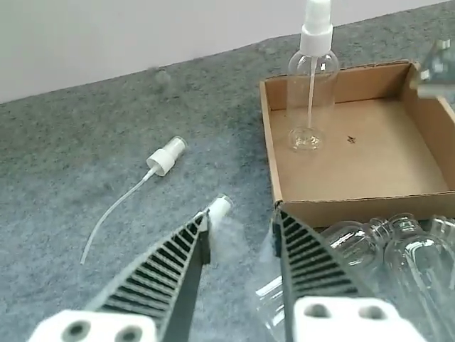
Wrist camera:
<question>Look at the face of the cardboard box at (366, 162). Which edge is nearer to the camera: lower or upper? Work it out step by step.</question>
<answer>Normal (right, down, forward): x=-0.14, y=-0.62, z=-0.77
Result: lower</answer>
